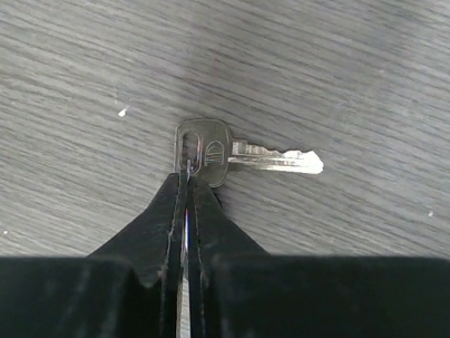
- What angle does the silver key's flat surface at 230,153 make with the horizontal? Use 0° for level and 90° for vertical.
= 2°
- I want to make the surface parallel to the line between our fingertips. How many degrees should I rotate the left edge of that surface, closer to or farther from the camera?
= turn it closer to the camera by 8°
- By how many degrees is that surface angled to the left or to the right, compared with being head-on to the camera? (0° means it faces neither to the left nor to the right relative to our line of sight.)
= left by 4°
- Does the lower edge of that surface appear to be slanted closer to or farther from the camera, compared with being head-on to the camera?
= farther
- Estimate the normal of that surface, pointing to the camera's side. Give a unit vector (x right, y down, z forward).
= [-0.08, 0.35, -0.93]
